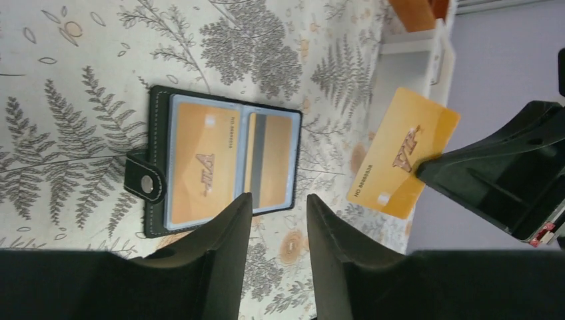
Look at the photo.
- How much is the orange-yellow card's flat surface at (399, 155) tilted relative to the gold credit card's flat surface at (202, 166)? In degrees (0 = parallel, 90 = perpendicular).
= 42°
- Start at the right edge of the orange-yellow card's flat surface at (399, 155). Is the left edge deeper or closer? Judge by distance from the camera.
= closer
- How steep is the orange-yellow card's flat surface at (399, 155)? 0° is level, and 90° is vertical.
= 42°
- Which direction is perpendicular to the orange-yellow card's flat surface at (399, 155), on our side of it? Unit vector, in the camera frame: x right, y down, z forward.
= x=0.12, y=0.25, z=-0.96
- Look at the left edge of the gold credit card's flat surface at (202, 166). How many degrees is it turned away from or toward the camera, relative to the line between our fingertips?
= 49° toward the camera
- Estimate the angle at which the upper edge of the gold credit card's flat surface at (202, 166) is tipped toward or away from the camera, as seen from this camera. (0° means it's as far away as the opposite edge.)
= 11° toward the camera
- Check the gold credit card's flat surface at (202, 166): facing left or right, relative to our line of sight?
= right
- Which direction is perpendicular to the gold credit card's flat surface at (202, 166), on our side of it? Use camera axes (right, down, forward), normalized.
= x=0.75, y=0.15, z=-0.64
